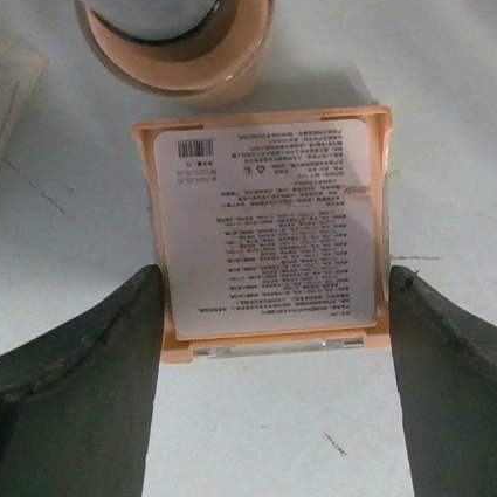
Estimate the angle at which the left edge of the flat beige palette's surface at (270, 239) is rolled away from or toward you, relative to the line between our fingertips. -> Toward by 3 degrees.
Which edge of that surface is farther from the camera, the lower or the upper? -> Lower.
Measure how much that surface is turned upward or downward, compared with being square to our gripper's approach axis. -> Up by 42 degrees.
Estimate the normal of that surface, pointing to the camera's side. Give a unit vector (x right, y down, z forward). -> x=-0.02, y=0.21, z=-0.98
